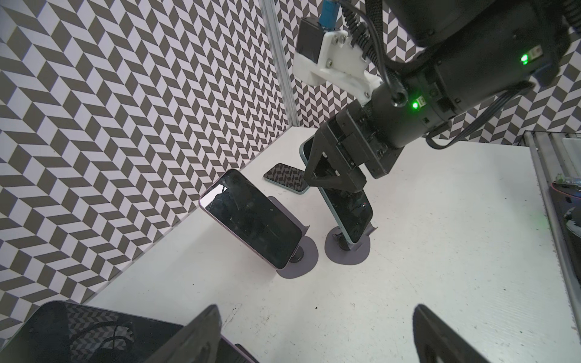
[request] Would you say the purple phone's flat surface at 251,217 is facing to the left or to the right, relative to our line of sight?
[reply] Right.
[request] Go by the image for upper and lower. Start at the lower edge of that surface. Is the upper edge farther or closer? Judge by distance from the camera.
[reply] Farther.
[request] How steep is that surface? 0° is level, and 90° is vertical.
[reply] 51 deg.
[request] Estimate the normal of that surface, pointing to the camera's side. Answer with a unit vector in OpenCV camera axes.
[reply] [0.47, -0.33, -0.82]
